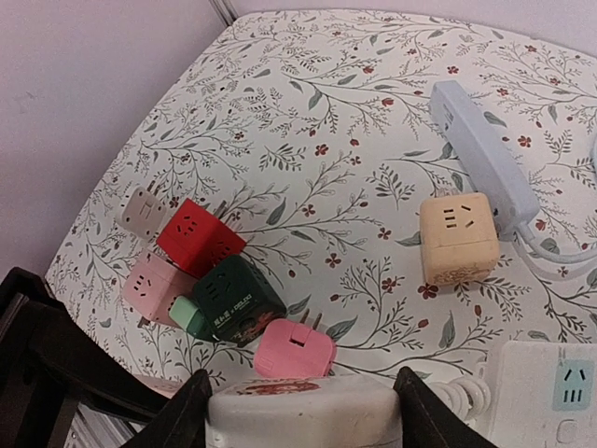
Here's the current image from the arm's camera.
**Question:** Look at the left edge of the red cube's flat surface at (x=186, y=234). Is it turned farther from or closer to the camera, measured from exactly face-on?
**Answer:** farther

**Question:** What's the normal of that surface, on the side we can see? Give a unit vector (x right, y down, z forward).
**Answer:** x=-0.27, y=-0.41, z=-0.87

